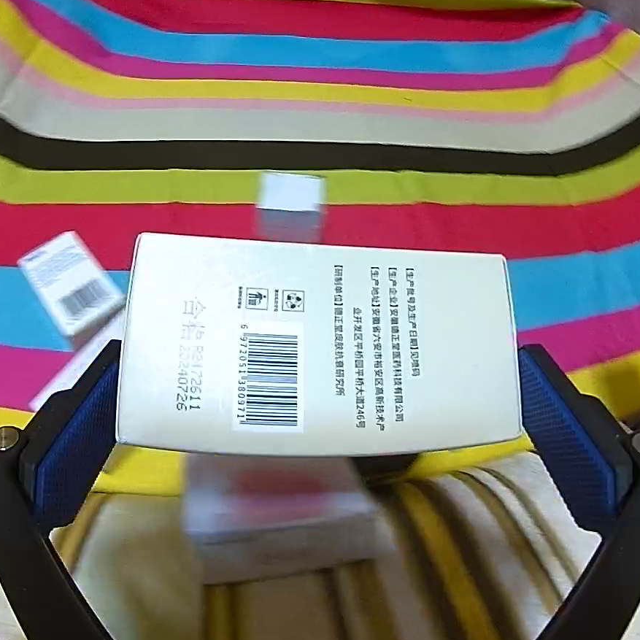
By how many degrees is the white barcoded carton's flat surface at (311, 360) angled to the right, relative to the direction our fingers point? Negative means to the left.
12
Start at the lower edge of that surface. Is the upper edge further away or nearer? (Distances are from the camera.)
further away
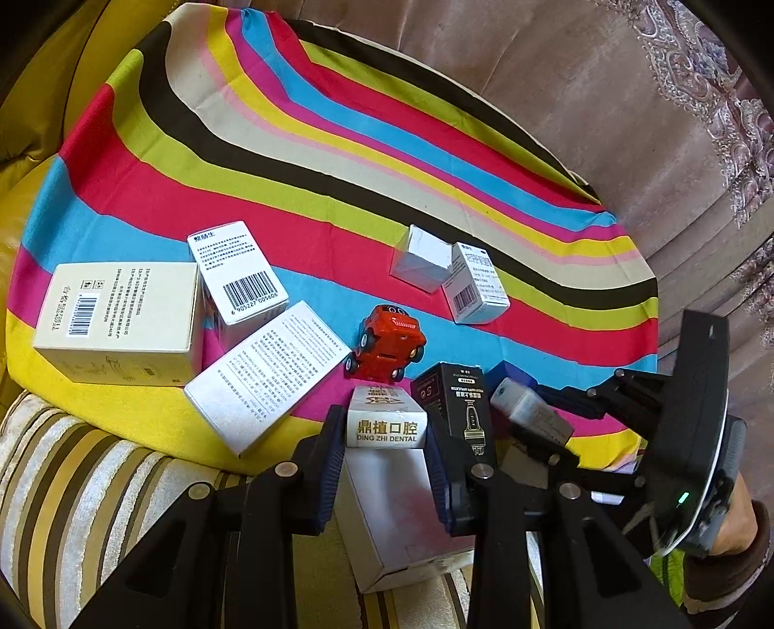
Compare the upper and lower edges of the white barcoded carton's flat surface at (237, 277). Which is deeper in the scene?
upper
